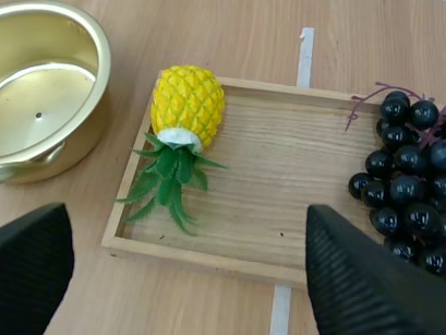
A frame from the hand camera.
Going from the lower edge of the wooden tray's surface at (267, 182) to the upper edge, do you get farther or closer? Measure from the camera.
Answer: Farther.
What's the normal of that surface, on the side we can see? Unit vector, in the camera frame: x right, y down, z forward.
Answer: (-0.07, -0.40, -0.91)
